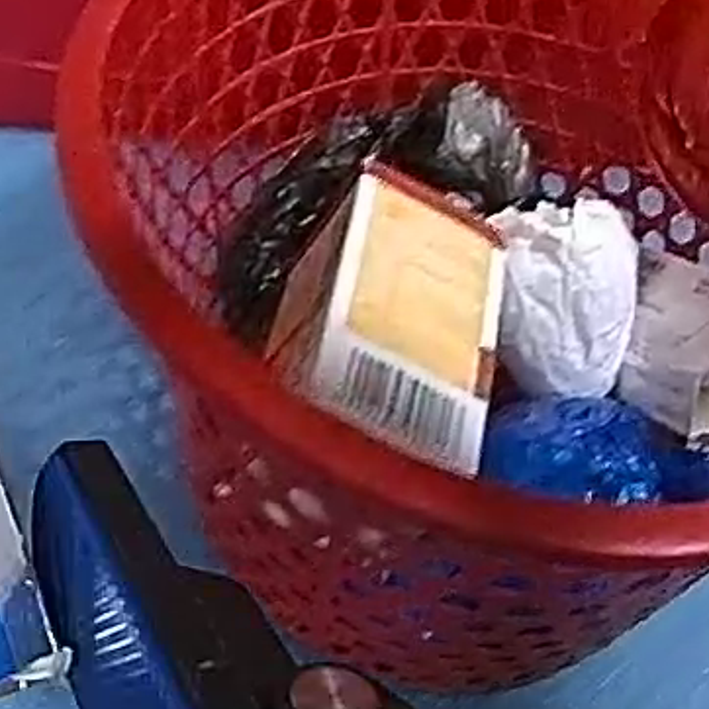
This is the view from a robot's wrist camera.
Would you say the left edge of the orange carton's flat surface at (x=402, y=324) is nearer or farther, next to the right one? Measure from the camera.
Nearer.
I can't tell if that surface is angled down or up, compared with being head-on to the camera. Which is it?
Up.
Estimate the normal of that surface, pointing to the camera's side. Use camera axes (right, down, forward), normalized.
(0.49, -0.50, -0.72)
